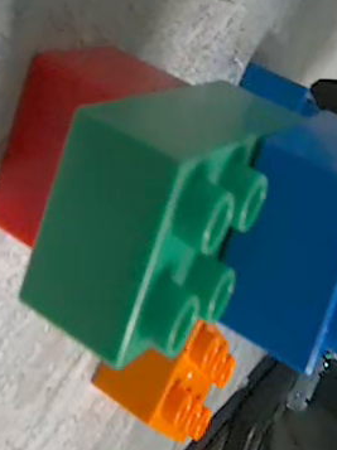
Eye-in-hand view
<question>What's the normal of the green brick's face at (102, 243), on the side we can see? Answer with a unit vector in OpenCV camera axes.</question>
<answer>x=-0.37, y=0.18, z=-0.91</answer>
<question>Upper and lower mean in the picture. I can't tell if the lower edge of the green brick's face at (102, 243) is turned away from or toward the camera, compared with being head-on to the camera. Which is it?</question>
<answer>Away from the camera</answer>
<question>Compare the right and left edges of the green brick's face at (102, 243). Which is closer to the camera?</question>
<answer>The right edge</answer>
